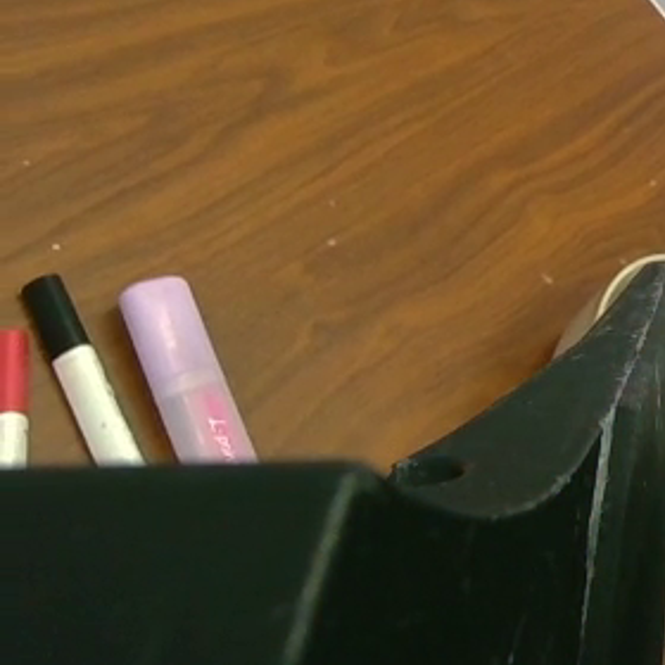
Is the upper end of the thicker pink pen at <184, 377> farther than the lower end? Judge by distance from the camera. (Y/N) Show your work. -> Ends: upper <148, 279>; lower <220, 475>
Axis, lower to upper (right, down, forward): x=-0.37, y=-0.91, z=0.20
Result: Y
